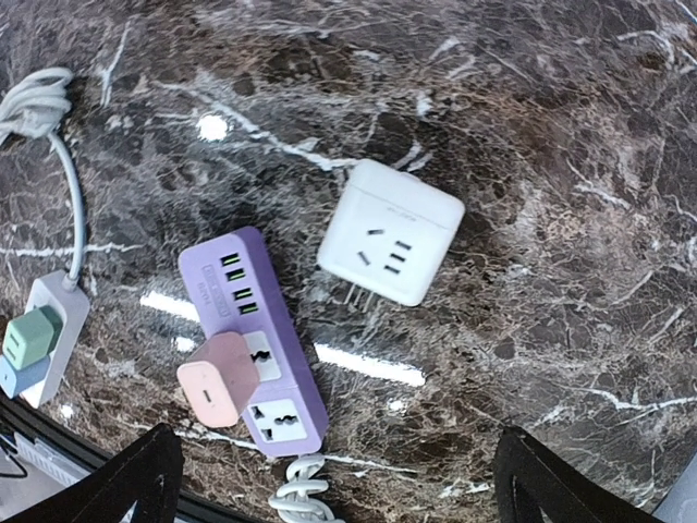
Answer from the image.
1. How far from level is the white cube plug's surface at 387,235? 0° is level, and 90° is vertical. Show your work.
Normal (right, down, forward): x=-0.11, y=0.21, z=-0.97
Up: x=-0.10, y=0.21, z=-0.97
Result: 1 degree
